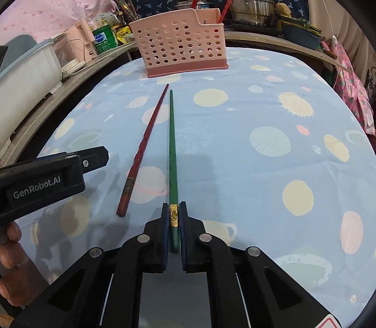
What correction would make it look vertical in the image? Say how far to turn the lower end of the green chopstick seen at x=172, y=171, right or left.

turn it 1° left

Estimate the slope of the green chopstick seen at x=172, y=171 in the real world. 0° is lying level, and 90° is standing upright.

3°

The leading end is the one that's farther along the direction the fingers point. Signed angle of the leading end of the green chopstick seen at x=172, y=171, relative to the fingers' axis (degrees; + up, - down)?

38

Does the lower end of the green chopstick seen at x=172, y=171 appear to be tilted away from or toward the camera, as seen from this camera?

toward

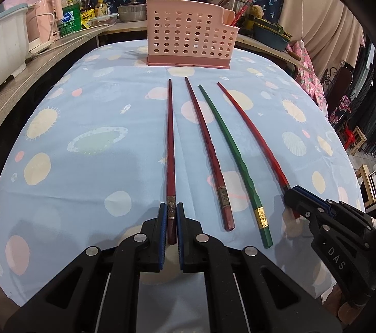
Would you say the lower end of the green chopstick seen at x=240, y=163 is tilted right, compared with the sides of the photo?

yes

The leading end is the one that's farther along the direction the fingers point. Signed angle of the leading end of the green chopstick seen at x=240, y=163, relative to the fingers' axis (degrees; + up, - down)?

44

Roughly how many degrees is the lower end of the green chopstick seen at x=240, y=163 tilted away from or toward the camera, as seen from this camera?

32° toward

